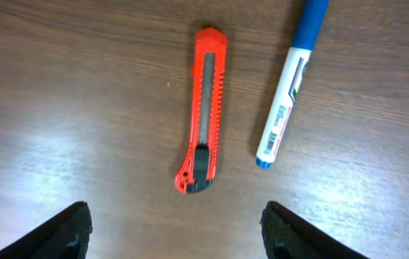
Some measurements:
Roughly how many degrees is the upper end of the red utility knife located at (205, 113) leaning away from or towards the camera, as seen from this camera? towards the camera by 18 degrees
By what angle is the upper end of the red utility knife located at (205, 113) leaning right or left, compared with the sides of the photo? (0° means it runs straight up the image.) right by 5 degrees
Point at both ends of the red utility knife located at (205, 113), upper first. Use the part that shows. (212, 27) and (197, 195)
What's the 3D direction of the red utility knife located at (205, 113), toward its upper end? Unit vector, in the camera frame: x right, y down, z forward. [0.08, -0.94, -0.33]
